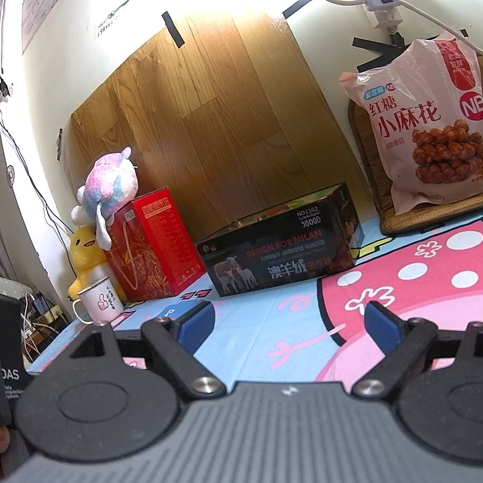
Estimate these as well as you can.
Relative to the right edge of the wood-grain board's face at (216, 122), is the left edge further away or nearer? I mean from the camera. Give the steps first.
Normal (right, down, forward): x=-0.42, y=0.37, z=-0.83
Result: further away
